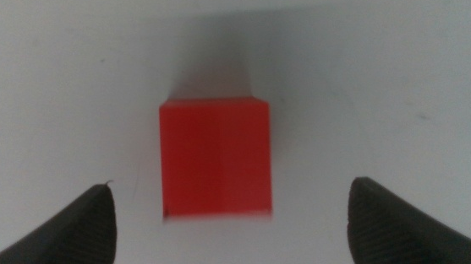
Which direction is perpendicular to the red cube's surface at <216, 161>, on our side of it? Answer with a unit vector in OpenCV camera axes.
[0.14, 0.13, -0.98]
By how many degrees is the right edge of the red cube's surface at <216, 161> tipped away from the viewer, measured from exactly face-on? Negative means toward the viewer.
5
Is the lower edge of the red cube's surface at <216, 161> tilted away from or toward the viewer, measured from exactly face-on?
away
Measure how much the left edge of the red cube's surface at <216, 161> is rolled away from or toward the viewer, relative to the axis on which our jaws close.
toward by 6 deg
